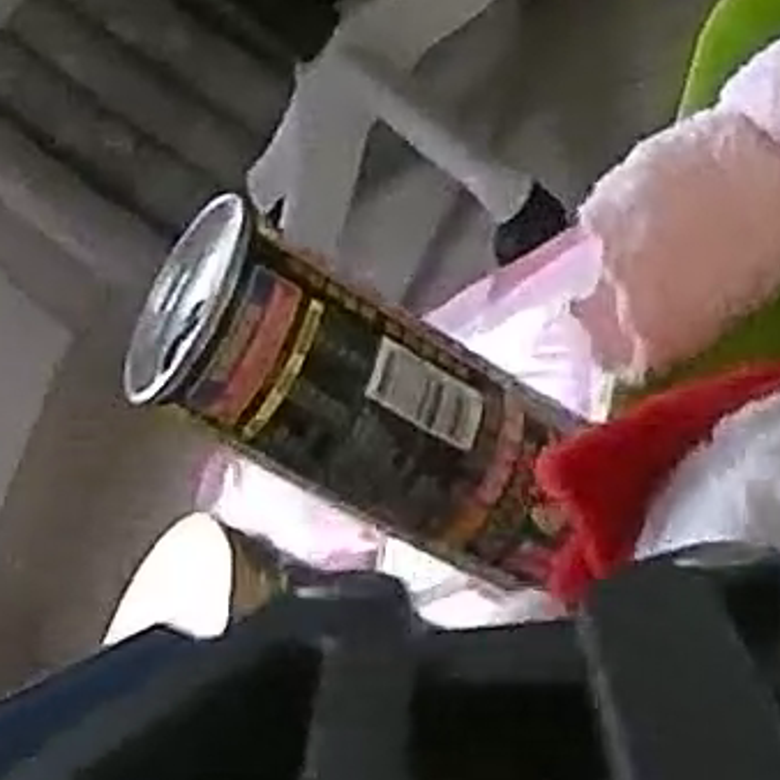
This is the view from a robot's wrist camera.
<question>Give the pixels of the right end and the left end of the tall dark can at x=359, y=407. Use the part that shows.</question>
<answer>x=570, y=525 and x=154, y=281</answer>
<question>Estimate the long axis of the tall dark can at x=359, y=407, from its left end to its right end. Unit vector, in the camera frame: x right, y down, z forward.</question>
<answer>(0.81, 0.45, 0.37)</answer>
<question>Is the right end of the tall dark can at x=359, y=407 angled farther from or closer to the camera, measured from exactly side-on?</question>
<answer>Farther.</answer>
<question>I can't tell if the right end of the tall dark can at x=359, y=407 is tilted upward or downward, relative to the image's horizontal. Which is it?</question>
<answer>Down.</answer>
